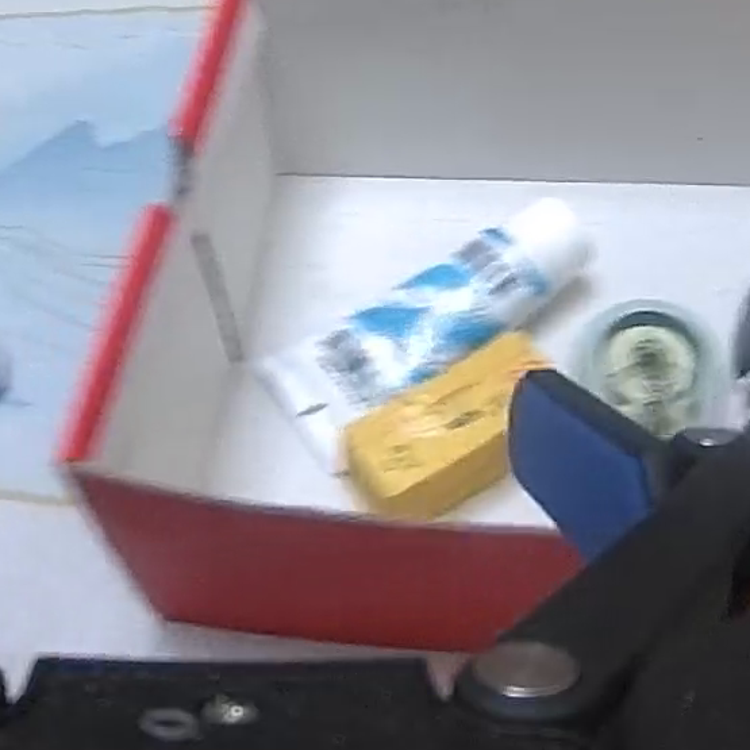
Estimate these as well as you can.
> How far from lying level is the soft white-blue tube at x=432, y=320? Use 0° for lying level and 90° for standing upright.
11 deg
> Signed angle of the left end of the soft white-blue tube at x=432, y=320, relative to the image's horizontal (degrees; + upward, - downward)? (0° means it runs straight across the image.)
-33
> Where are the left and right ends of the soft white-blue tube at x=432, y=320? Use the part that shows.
x=281, y=413 and x=579, y=223
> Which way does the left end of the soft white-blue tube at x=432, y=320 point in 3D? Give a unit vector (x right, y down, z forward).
(-0.85, 0.53, -0.05)
